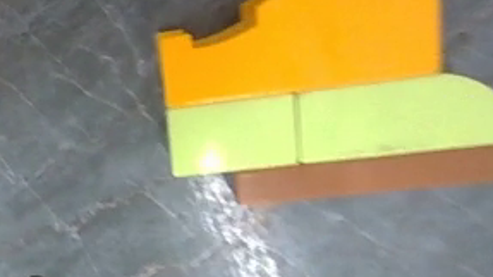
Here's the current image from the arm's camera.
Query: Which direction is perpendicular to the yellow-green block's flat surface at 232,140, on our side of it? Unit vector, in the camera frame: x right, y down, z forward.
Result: [0.09, 0.17, -0.98]
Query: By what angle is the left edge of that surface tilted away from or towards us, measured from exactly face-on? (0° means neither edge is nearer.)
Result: towards us by 5°
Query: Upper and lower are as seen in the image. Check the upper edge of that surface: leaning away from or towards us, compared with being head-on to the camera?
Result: towards us
